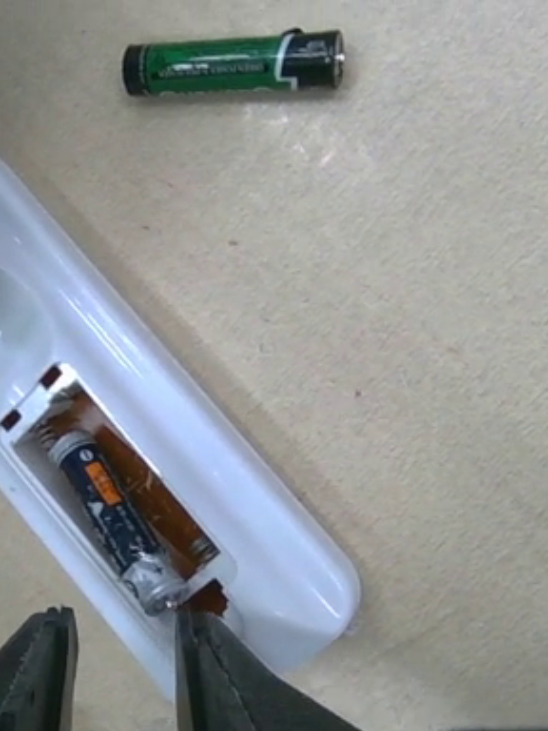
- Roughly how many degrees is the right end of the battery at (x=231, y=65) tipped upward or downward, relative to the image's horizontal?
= up by 4 degrees
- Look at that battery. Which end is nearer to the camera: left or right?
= right
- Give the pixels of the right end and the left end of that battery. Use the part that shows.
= (x=343, y=58) and (x=122, y=73)
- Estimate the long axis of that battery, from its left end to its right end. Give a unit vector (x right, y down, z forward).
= x=0.96, y=0.08, z=-0.25
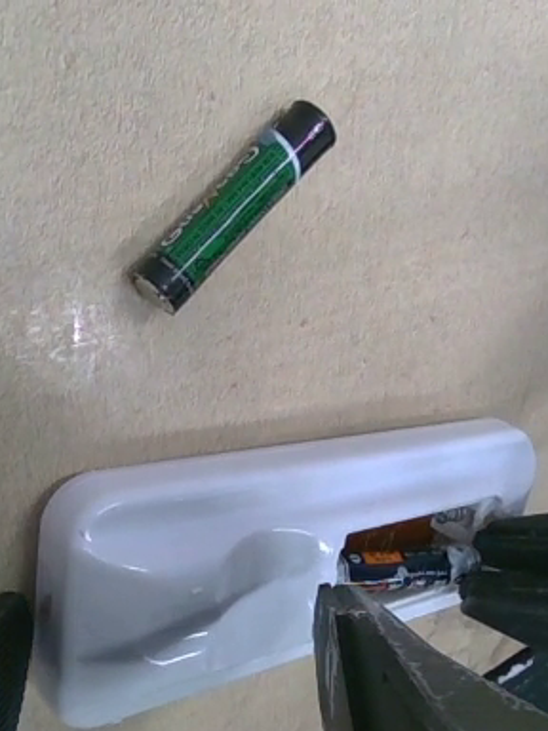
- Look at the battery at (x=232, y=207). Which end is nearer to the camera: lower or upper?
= lower
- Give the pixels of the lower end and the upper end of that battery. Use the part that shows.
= (x=146, y=297) and (x=322, y=112)
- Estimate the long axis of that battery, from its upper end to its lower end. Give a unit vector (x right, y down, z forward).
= x=-0.65, y=0.71, z=-0.26
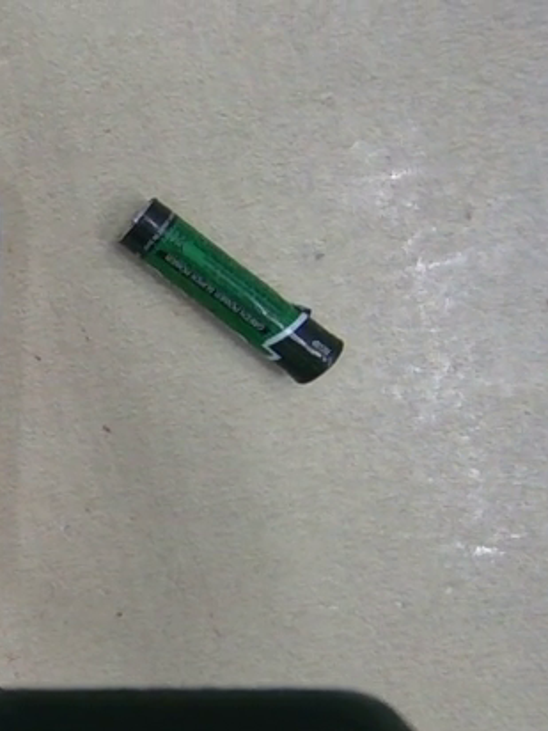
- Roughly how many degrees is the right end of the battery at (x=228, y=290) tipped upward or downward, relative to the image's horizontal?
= down by 37 degrees
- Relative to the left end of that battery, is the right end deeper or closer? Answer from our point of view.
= deeper
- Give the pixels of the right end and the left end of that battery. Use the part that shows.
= (x=329, y=368) and (x=134, y=218)
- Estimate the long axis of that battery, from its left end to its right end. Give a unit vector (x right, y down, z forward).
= x=0.72, y=0.63, z=0.28
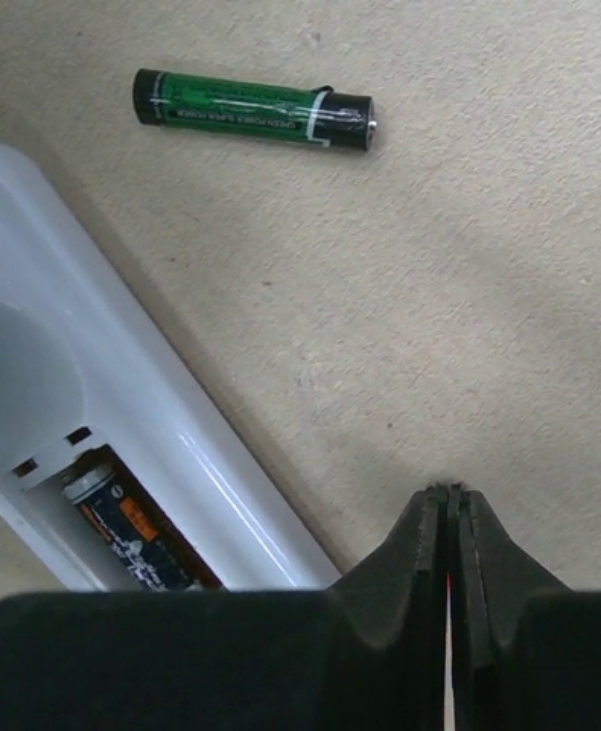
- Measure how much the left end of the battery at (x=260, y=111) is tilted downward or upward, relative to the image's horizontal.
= up by 8 degrees
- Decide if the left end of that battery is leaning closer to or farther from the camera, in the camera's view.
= farther
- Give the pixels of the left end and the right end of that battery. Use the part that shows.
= (x=132, y=93) and (x=376, y=127)
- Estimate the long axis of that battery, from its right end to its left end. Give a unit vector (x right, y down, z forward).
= x=-0.97, y=-0.13, z=0.18
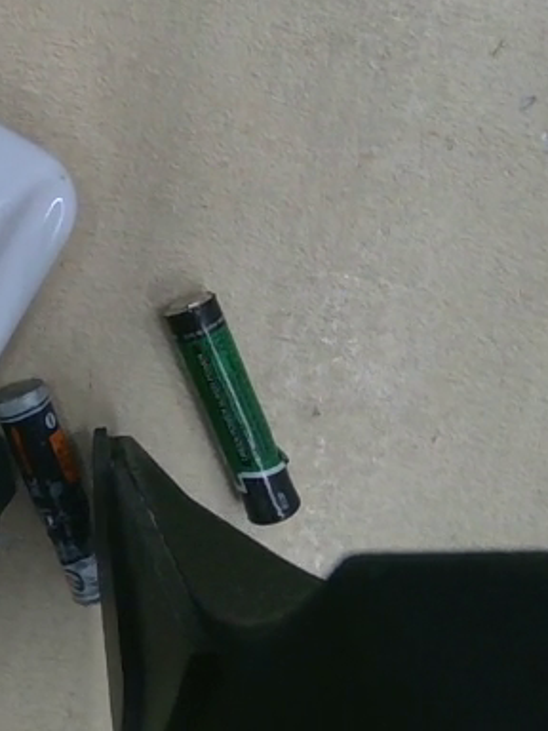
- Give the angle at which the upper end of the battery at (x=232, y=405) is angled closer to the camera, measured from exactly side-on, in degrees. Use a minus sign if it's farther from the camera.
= 20
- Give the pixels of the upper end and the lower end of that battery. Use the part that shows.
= (x=187, y=295) and (x=278, y=521)
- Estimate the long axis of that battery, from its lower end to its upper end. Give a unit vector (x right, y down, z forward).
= x=-0.33, y=-0.89, z=-0.32
